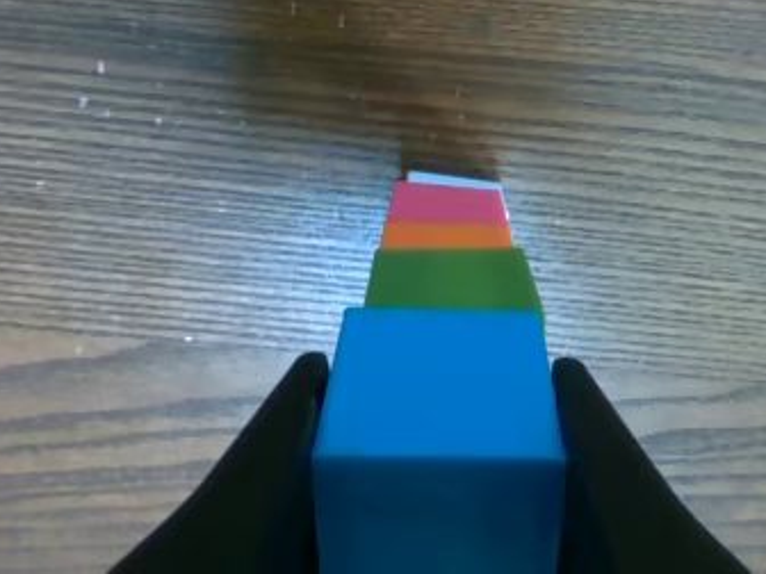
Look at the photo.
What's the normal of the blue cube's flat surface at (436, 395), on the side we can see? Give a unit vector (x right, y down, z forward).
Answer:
(-0.01, -0.80, -0.59)
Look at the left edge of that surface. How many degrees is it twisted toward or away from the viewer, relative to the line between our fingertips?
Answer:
0°.
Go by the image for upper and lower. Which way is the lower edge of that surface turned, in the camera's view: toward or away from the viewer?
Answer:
Toward the viewer.
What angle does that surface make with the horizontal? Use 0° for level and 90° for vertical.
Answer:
75°.
